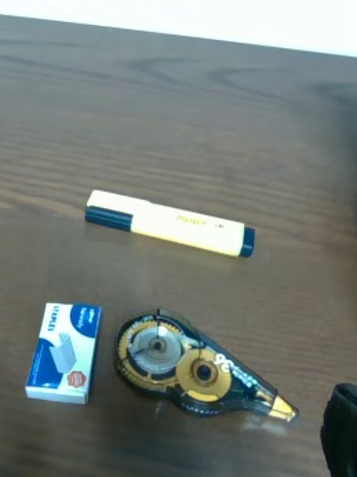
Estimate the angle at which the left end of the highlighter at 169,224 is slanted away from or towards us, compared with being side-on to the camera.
away by 2 degrees
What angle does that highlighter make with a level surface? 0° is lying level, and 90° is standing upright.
0 degrees
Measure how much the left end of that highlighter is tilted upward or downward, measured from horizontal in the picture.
up by 14 degrees
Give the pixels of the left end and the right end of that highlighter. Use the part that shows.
86,204 and 254,245
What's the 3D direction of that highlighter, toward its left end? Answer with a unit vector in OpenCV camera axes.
x=-0.97, y=-0.24, z=0.00
